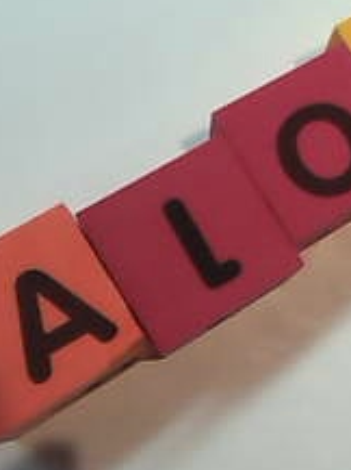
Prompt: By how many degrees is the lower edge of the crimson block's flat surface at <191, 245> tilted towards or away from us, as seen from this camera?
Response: 7° towards us.

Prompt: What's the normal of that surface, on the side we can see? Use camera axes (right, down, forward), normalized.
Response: [-0.02, -0.13, -0.99]

